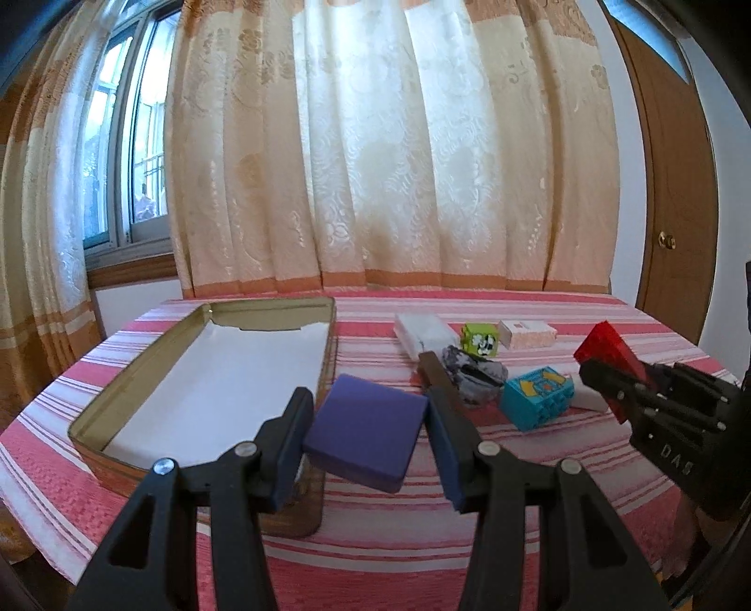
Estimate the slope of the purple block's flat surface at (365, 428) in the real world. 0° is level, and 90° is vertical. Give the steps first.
Normal (right, down, forward): (-0.01, -0.78, -0.62)
Up: (0.02, -0.94, -0.35)
Result: 18°.

